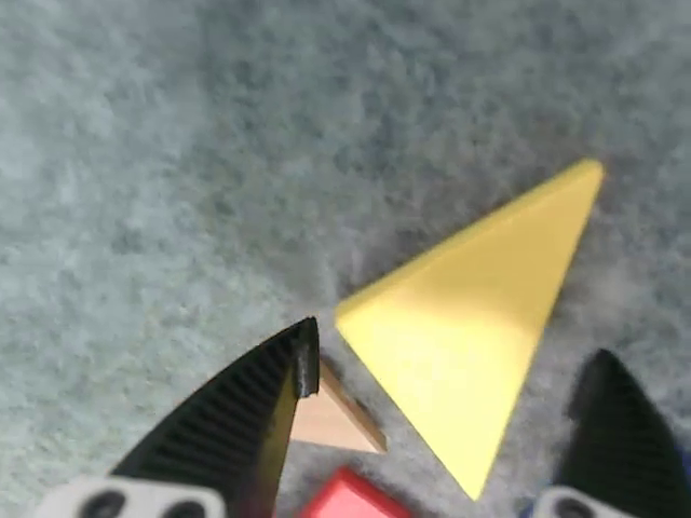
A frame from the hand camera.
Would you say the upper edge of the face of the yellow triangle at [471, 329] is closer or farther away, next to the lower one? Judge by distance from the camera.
closer
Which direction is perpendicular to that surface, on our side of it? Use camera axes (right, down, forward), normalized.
(-0.15, 0.37, -0.92)
